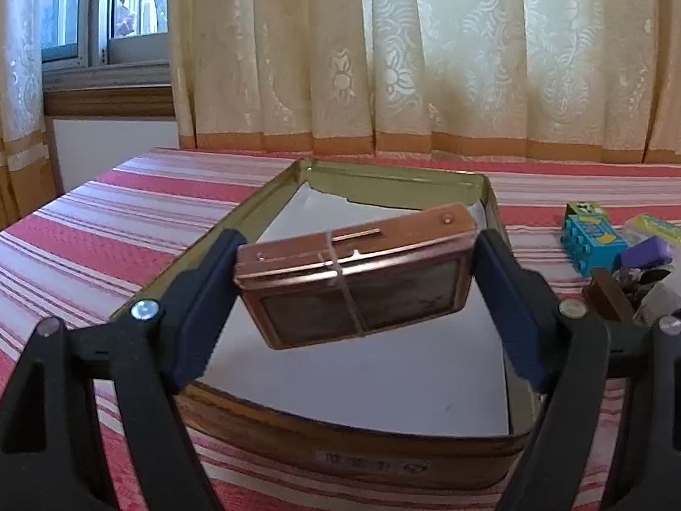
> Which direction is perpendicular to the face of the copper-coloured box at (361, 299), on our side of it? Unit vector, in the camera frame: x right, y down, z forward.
x=0.15, y=0.68, z=-0.72
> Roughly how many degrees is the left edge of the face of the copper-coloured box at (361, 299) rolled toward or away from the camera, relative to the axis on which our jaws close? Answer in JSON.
{"direction": "toward", "degrees": 10}
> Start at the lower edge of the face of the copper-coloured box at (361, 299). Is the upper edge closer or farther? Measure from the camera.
closer
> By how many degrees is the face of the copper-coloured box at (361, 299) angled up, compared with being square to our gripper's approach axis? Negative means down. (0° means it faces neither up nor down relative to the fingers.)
-10
